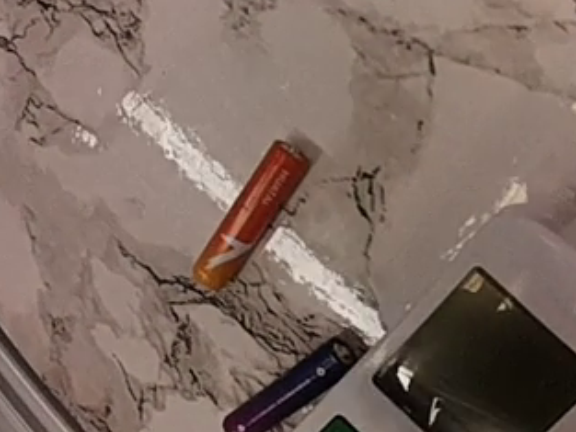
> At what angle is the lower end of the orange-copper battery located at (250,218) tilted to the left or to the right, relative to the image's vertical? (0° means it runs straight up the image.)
Left by 35 deg
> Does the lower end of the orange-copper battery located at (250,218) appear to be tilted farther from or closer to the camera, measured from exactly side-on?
Farther
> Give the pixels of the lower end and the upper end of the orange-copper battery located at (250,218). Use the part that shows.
(203,286) and (298,150)
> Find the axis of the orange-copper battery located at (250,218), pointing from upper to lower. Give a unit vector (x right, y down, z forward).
[-0.56, 0.77, 0.31]
